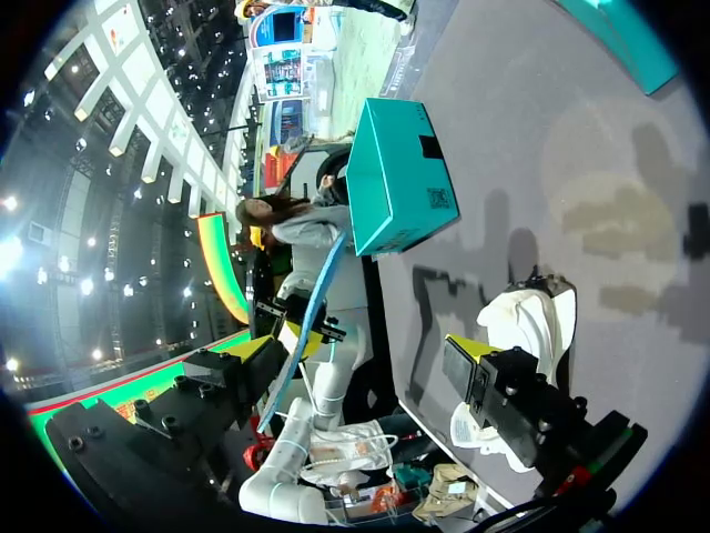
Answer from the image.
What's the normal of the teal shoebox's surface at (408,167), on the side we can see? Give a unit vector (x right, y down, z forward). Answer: (0.17, -0.14, -0.98)
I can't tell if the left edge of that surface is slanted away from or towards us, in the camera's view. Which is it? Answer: Towards
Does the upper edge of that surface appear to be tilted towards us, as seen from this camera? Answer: No
